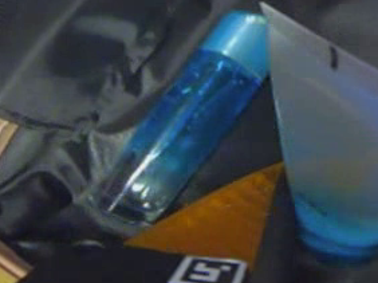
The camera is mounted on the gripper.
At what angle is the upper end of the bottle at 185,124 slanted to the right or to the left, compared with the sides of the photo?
37 deg right
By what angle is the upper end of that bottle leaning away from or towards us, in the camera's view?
3 deg away
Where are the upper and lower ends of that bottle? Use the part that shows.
266,19 and 108,229
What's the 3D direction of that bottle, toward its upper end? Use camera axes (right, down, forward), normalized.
(0.55, -0.83, 0.01)
